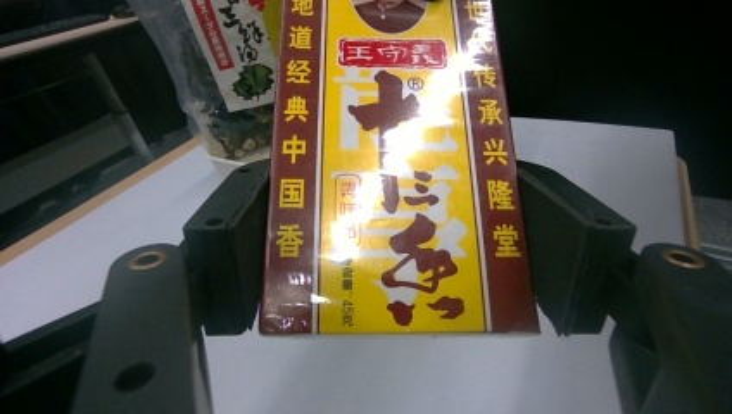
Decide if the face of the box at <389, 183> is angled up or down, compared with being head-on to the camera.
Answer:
up
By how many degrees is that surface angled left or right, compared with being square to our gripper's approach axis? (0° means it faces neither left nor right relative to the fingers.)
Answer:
right by 2 degrees
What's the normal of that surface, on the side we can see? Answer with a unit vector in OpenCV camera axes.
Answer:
x=0.03, y=-0.32, z=-0.95
